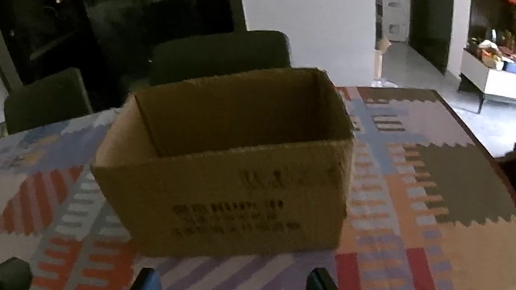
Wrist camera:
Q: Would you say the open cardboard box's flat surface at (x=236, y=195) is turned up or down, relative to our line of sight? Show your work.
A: Normal (right, down, forward): (0.00, 0.61, -0.79)
Result: down
